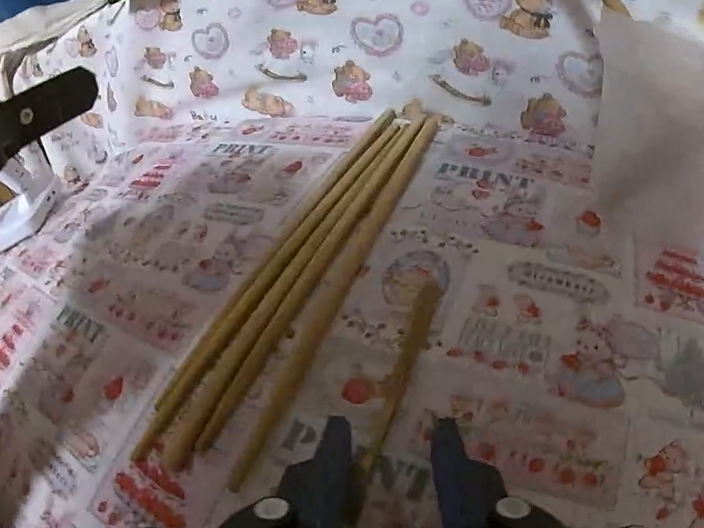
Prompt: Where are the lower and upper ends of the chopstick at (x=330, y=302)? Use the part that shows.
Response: (x=234, y=491) and (x=436, y=118)

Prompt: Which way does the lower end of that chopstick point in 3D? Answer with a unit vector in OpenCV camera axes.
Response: x=-0.39, y=0.71, z=-0.59

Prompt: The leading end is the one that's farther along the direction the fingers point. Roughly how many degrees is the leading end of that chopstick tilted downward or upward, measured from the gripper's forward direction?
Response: 42° up

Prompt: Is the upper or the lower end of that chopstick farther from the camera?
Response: Upper

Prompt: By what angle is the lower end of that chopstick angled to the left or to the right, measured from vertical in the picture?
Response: 28° left

